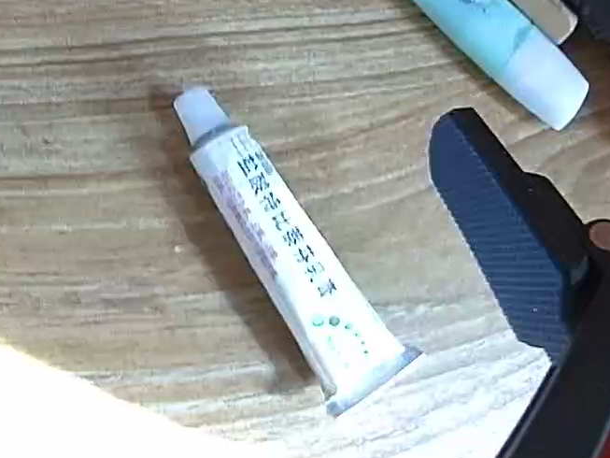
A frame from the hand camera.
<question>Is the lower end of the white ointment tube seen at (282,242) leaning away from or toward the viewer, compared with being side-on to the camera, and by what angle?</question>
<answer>2 deg away from the viewer</answer>
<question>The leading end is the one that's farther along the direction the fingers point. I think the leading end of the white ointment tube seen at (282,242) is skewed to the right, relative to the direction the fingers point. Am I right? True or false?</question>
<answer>False</answer>
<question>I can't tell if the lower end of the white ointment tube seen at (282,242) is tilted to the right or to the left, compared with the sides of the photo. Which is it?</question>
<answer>To the right</answer>
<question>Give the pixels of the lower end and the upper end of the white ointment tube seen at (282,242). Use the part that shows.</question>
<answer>(381,388) and (186,90)</answer>
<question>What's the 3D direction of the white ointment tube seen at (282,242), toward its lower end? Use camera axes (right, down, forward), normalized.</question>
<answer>x=0.54, y=0.84, z=0.02</answer>
